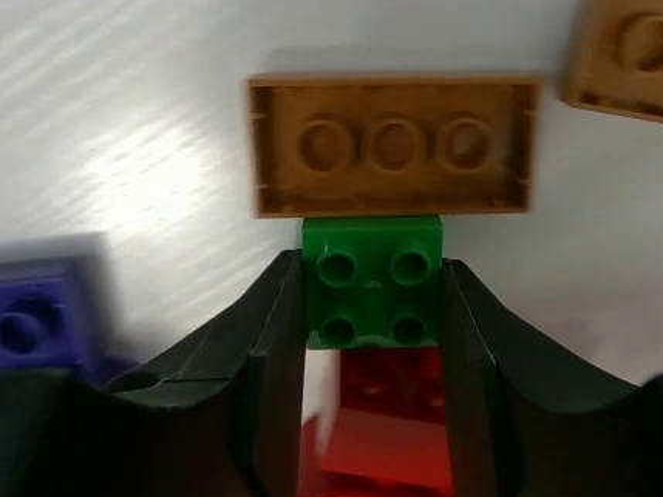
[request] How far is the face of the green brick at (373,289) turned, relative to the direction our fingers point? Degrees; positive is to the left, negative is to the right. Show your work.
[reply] Normal (right, down, forward): (-0.08, 0.28, -0.96)
Fingers: (0.04, -0.81, 0.58)
Result: 1
